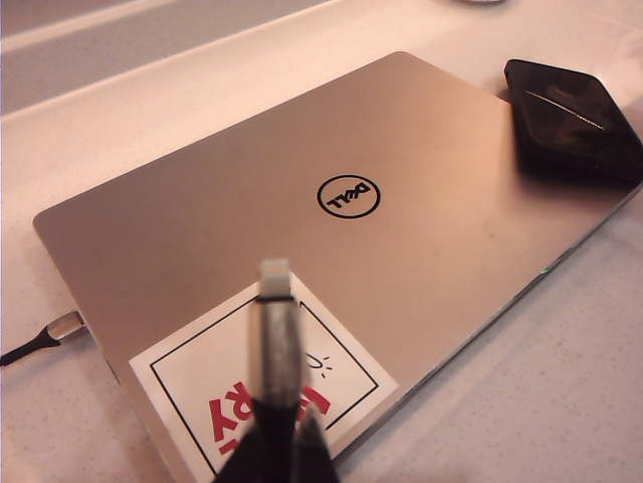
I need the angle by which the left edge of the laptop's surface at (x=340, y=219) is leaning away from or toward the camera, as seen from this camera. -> 0 deg
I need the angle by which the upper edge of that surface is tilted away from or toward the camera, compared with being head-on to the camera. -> Away by 43 deg
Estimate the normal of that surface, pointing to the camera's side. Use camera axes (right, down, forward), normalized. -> (-0.03, -0.65, -0.76)
